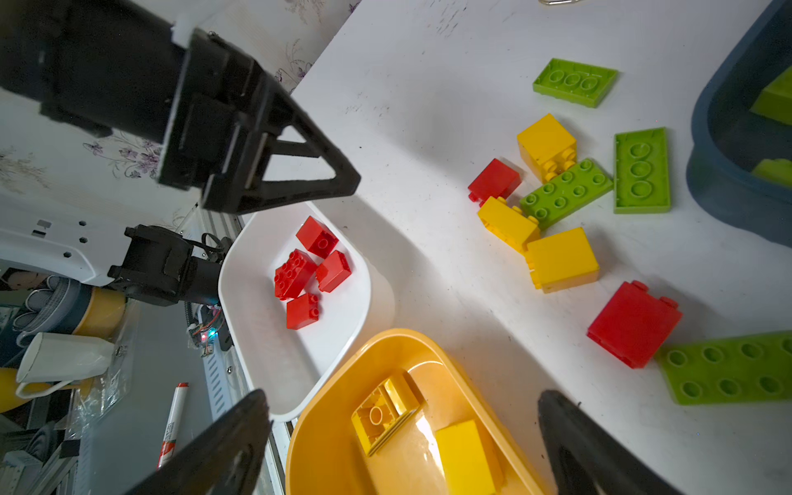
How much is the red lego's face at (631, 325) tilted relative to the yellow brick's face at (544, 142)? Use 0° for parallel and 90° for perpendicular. 0 degrees.
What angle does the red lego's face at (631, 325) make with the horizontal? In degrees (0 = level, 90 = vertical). 1 degree.
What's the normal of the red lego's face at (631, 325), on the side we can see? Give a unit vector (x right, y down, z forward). x=-0.51, y=-0.33, z=-0.80
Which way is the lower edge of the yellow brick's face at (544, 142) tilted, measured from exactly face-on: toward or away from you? Toward.
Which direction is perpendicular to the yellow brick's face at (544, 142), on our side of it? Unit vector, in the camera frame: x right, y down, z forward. x=-0.51, y=-0.33, z=-0.79
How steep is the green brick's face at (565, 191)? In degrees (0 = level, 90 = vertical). 0 degrees.
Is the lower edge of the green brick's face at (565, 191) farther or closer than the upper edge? Closer.
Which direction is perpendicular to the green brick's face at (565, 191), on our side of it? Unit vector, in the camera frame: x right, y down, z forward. x=-0.51, y=-0.34, z=-0.79
